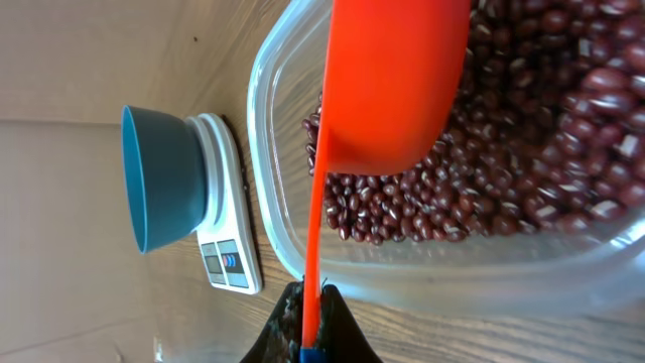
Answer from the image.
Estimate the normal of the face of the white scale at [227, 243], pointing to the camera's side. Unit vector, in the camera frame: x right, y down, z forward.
(-0.77, 0.19, -0.61)
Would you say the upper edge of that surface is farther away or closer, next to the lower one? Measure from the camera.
closer
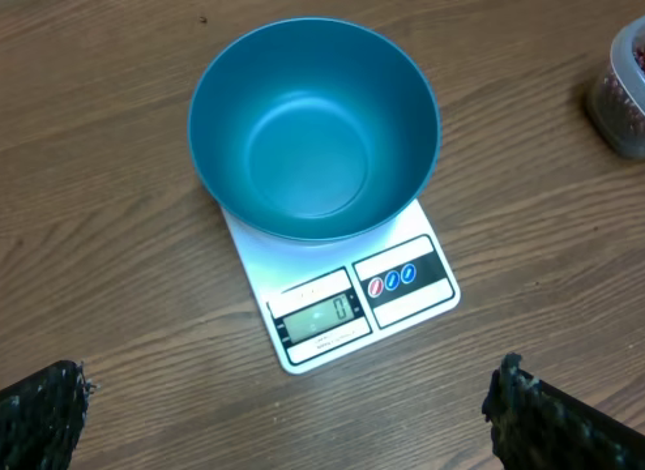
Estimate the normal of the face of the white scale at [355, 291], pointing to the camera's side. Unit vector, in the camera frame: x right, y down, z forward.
(0.11, -0.18, -0.98)
